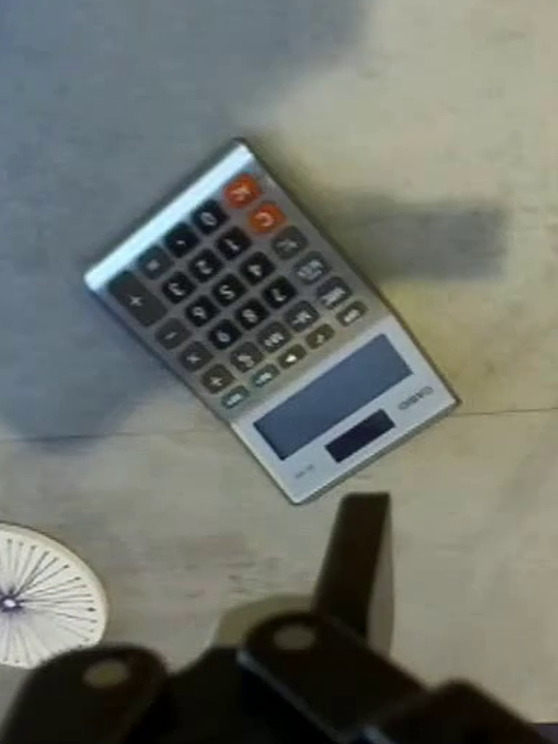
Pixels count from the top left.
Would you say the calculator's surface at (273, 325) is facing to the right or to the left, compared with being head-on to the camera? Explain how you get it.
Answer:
Normal (right, down, forward): x=-0.24, y=0.47, z=-0.85
Result: to the left
